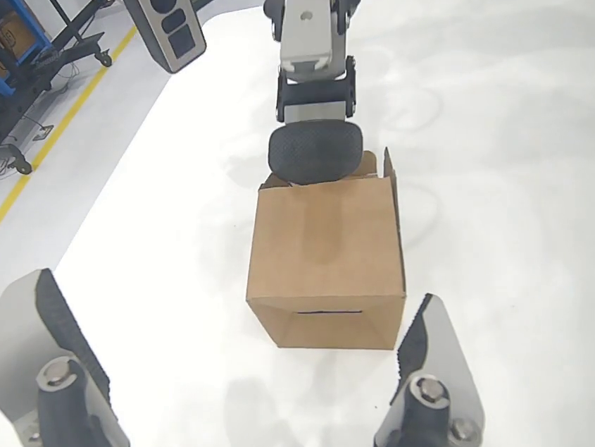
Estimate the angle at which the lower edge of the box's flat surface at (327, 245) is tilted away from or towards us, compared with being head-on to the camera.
34 degrees towards.
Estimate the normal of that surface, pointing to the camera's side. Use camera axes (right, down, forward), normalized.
(-0.15, -0.60, -0.78)
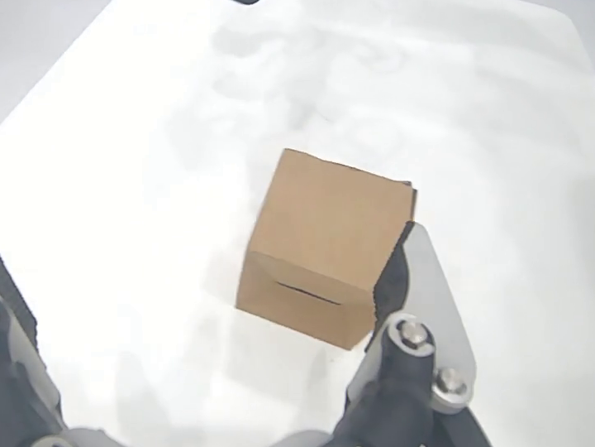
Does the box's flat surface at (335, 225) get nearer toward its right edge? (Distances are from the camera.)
Nope.
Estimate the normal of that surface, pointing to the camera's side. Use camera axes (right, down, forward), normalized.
(0.20, -0.51, -0.84)
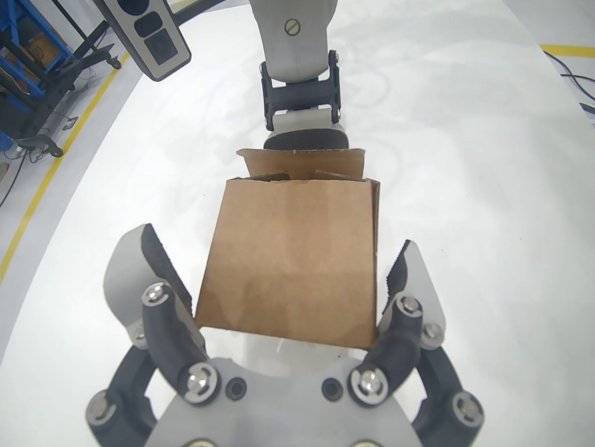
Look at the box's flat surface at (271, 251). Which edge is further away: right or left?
Left.
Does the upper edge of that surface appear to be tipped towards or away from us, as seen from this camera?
Away.
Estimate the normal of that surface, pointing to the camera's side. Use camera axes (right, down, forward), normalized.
(-0.08, -0.44, -0.90)
